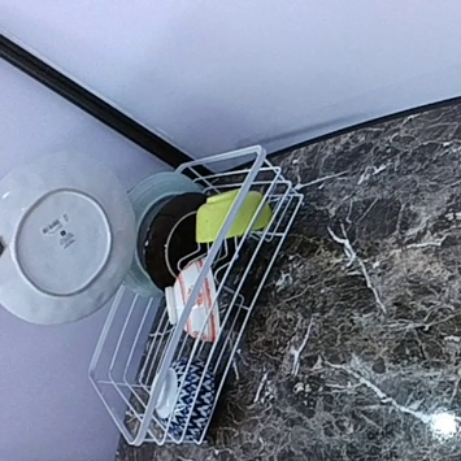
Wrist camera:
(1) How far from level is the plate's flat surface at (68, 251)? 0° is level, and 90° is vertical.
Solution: 86°
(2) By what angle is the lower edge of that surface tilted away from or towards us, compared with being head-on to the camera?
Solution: 4° away
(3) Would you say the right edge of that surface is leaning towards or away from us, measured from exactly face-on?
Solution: away
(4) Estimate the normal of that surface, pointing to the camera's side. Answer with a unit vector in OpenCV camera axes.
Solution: [0.53, 0.05, -0.85]
